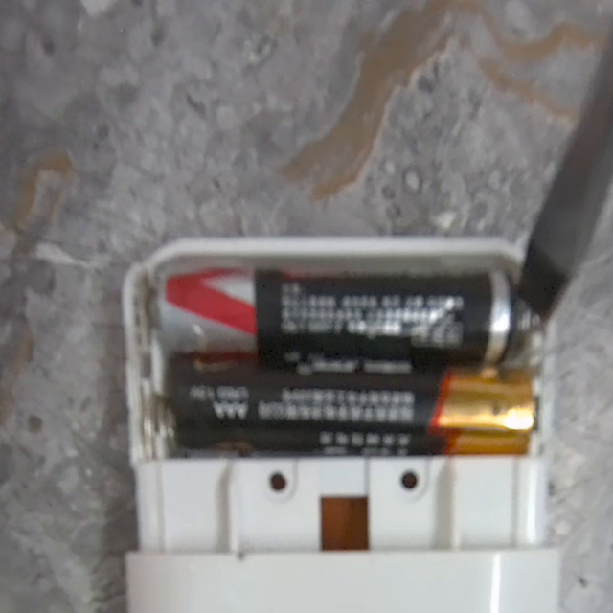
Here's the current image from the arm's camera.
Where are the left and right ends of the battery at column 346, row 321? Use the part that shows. column 158, row 310 and column 532, row 332
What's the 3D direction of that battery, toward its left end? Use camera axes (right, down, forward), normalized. (-1.00, -0.04, 0.07)
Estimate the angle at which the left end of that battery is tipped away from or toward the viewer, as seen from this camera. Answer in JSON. {"direction": "away", "degrees": 1}
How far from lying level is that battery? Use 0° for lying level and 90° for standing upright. 8°
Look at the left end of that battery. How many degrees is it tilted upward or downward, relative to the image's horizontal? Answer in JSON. {"direction": "up", "degrees": 3}
